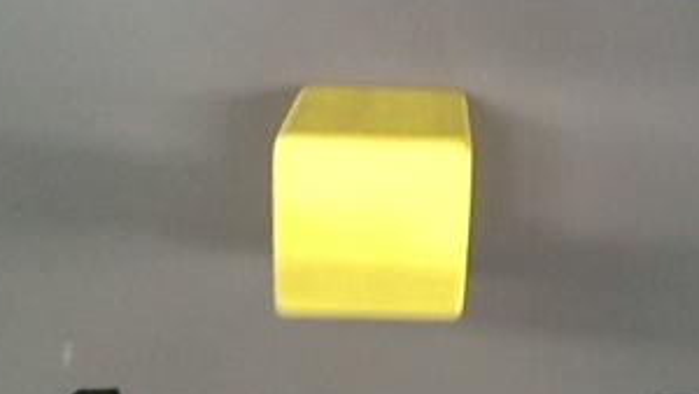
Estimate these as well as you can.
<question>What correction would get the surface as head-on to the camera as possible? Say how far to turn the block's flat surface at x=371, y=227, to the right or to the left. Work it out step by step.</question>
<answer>Normal (right, down, forward): [-0.07, 0.31, -0.95]
Result: turn it 3° right</answer>
